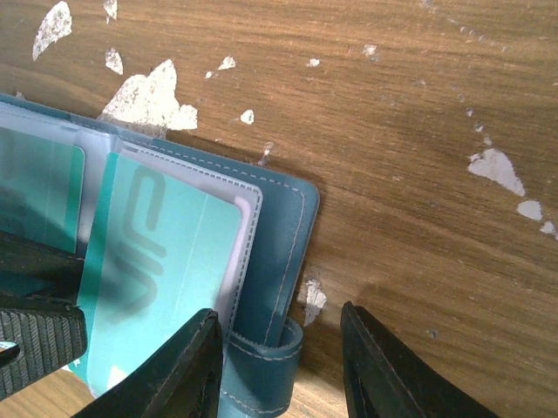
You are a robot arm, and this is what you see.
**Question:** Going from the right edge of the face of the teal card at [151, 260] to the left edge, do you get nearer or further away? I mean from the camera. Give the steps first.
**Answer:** Normal (right, down, forward): x=-0.41, y=0.06, z=-0.91
Result: further away

